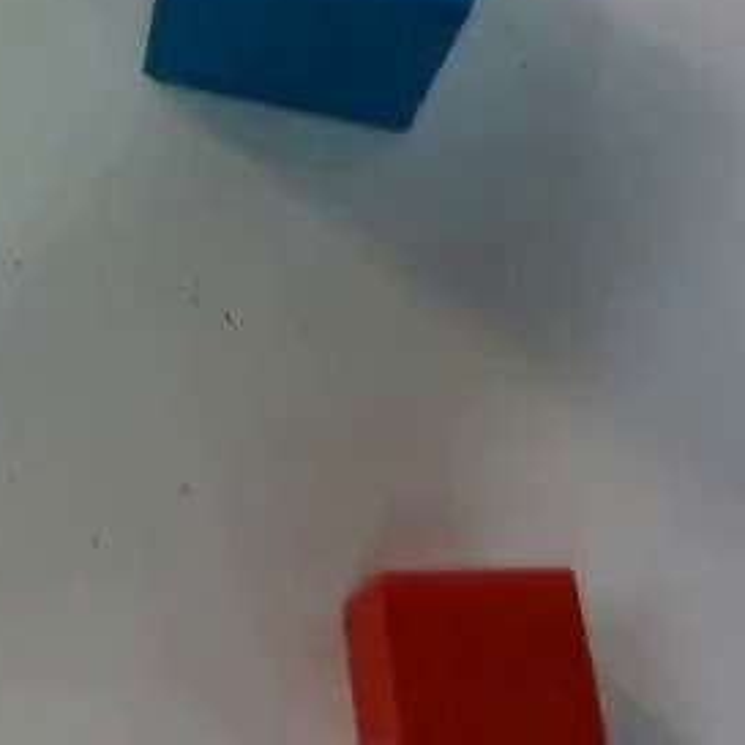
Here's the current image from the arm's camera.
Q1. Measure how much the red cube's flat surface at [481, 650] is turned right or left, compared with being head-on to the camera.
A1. 14° right

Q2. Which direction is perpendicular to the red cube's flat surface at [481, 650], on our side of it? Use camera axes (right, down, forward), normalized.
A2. [0.20, -0.22, -0.96]

